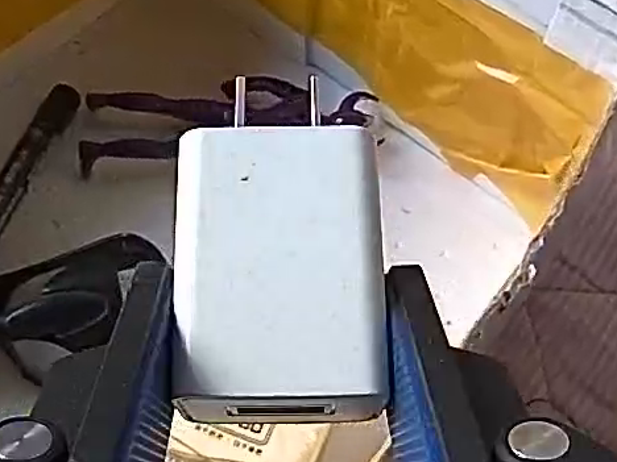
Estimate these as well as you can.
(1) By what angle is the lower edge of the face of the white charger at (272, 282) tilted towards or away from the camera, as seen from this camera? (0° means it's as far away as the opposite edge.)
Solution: Towards the camera by 15 deg.
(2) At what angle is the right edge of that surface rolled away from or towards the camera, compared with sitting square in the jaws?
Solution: Towards the camera by 2 deg.
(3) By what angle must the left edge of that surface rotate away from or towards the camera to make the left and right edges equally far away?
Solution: Turn it towards the camera by 2 deg.
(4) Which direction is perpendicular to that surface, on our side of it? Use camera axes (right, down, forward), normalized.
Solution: x=0.01, y=-0.31, z=-0.95
